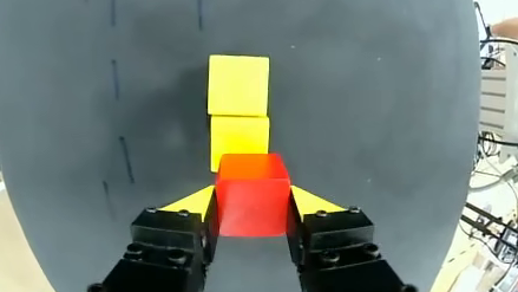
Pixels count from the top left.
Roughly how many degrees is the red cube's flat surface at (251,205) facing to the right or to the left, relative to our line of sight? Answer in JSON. {"direction": "none", "degrees": 0}
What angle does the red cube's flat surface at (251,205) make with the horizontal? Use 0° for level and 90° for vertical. 8 degrees
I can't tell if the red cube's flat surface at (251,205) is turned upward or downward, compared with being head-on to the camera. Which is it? down
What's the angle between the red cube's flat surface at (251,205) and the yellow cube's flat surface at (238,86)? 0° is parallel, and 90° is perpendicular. 10 degrees
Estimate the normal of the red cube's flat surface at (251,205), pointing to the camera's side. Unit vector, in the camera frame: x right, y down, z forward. [0.03, 0.36, -0.93]
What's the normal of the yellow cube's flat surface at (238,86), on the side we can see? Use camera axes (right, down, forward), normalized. [0.14, 0.24, -0.96]
